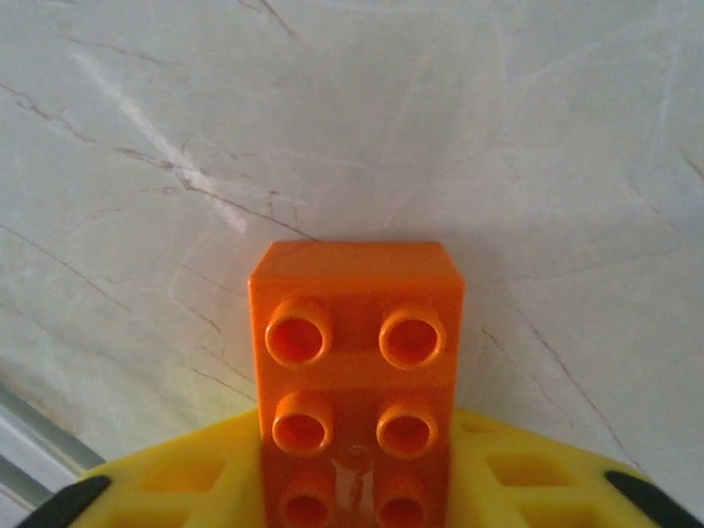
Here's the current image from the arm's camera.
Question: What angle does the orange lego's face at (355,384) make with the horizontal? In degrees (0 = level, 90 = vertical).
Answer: 2 deg

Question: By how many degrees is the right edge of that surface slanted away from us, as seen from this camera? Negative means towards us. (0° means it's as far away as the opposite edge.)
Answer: 0

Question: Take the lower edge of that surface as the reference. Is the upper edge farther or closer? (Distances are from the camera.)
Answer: Closer

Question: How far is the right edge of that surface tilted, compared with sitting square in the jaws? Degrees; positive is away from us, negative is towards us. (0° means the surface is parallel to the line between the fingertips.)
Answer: 0

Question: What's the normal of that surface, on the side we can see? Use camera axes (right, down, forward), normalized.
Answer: [0.00, 0.29, -0.96]

